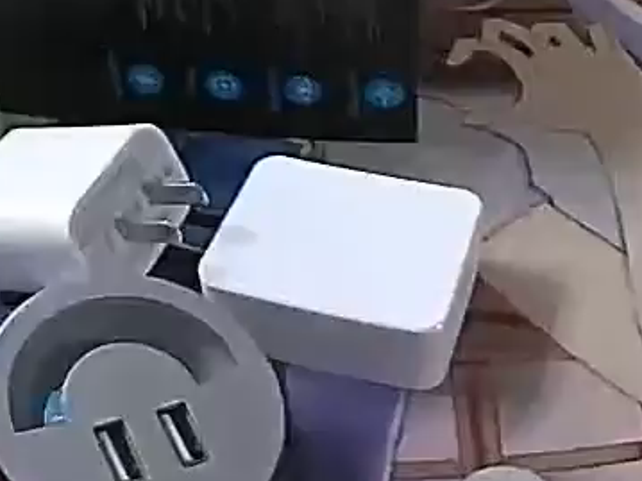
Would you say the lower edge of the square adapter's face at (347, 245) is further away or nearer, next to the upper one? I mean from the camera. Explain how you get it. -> Normal (right, down, forward): x=-0.01, y=-0.64, z=-0.76
Result: Nearer.
